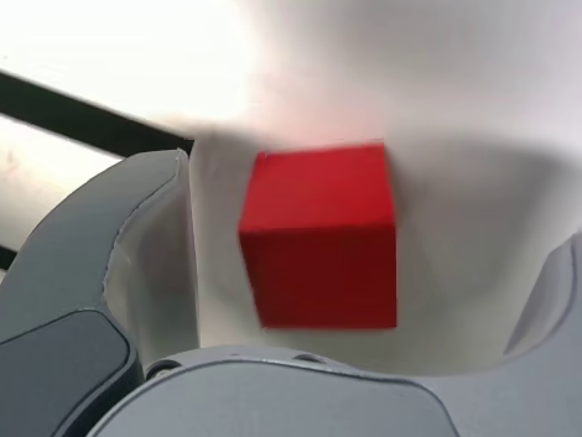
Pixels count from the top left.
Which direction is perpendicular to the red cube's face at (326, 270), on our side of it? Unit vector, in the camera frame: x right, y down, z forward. [-0.07, 0.61, -0.79]
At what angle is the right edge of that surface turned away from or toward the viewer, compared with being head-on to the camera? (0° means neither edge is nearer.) 2° toward the viewer
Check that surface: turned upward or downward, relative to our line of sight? Downward
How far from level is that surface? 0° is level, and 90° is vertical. 1°
